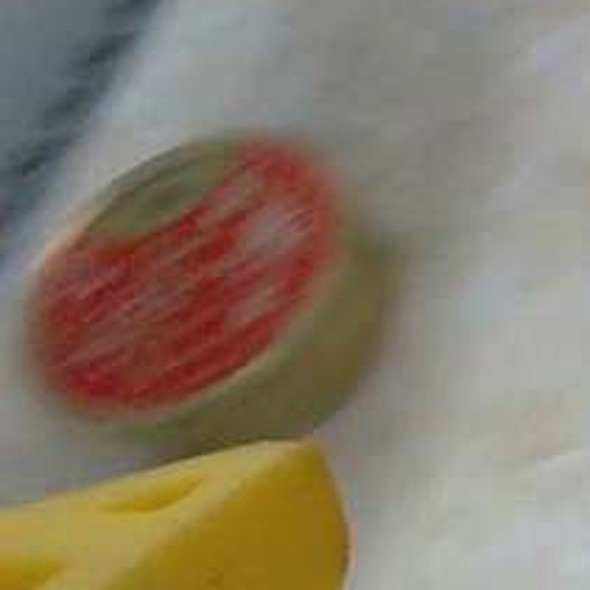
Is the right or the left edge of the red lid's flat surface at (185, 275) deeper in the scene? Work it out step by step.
Normal (right, down, forward): x=-0.49, y=-0.47, z=-0.74
Result: Left
